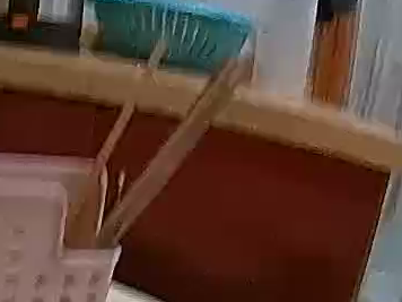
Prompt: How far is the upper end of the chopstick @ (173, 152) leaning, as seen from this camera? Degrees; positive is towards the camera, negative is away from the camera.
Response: 0

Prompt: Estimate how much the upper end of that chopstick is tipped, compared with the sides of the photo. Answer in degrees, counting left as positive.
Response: -38

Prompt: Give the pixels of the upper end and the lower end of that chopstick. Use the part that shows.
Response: (244, 58) and (100, 245)

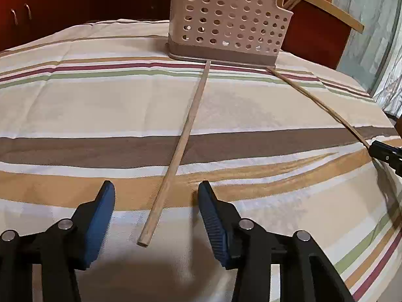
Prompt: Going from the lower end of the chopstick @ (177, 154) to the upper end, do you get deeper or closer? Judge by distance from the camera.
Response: Deeper.

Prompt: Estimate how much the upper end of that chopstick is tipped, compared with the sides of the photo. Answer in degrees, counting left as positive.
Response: -20

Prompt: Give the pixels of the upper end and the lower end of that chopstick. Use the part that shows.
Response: (209, 60) and (142, 246)

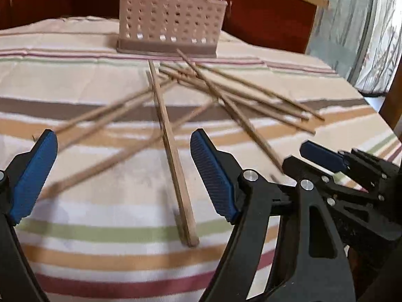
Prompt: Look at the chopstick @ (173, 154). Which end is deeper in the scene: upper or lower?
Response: Upper.

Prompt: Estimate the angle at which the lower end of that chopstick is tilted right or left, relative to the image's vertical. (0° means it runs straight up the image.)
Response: 13° right.

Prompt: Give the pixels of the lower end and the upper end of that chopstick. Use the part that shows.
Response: (192, 247) and (149, 60)

